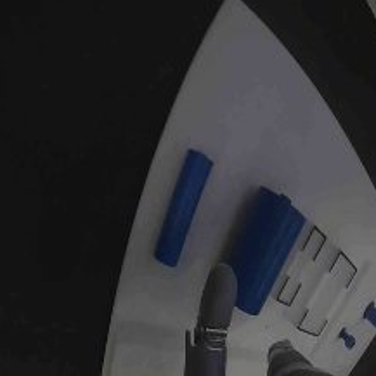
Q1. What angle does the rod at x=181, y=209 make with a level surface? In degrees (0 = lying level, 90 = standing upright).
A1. 1°.

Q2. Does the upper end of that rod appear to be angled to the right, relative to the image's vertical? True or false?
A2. True.

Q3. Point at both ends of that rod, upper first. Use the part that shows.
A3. x=202, y=153 and x=163, y=264

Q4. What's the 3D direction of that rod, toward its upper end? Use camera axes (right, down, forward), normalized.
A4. (0.40, -0.92, -0.03)

